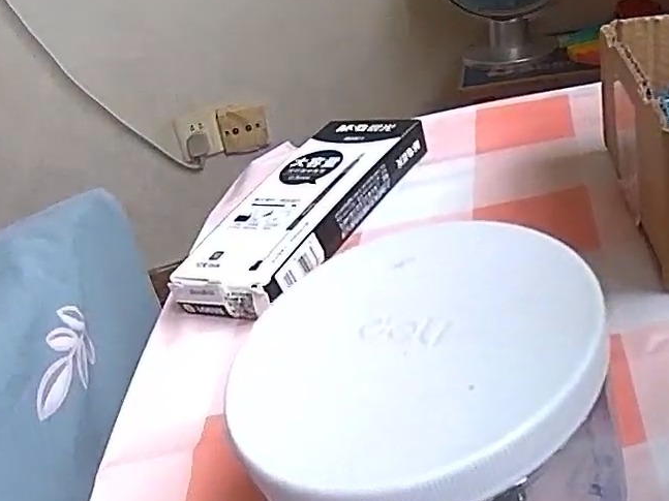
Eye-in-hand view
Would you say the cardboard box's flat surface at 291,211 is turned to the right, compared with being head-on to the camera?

no

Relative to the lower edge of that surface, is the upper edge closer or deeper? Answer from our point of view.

deeper

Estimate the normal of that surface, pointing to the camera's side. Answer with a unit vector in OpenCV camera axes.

(-0.27, -0.82, -0.50)

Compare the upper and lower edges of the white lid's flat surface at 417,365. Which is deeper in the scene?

the upper edge

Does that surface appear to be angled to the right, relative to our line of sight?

no

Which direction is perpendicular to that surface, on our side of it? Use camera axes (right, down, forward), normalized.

(-0.30, -0.82, -0.49)

